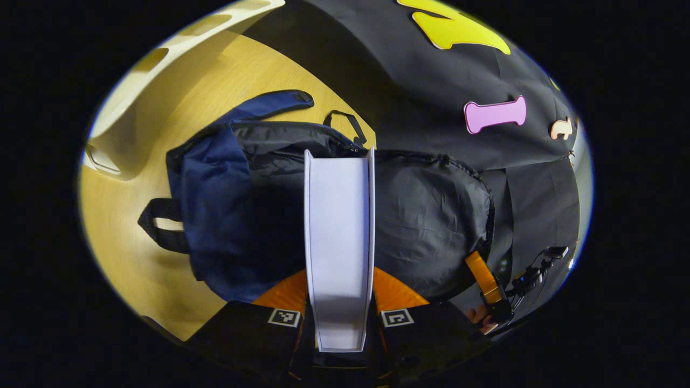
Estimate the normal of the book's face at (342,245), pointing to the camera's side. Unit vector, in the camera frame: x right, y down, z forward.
(0.02, -0.08, -1.00)

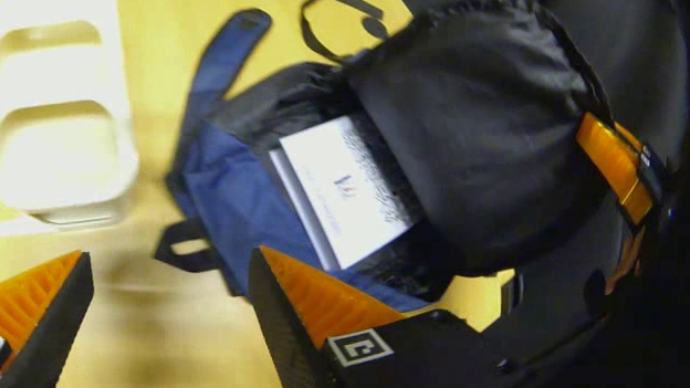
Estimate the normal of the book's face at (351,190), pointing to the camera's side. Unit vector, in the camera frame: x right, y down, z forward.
(0.50, -0.16, -0.85)

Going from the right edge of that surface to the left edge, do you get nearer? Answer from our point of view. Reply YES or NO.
YES

